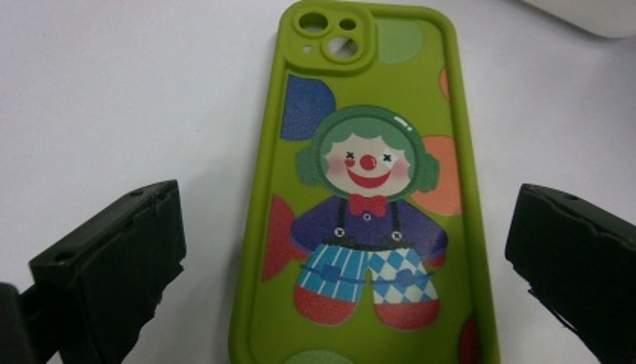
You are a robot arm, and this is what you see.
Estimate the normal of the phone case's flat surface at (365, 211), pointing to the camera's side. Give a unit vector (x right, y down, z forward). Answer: [0.03, -0.39, -0.92]
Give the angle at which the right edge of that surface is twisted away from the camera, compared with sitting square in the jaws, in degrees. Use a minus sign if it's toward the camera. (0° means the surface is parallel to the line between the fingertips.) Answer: 1
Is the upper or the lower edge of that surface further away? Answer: Upper.
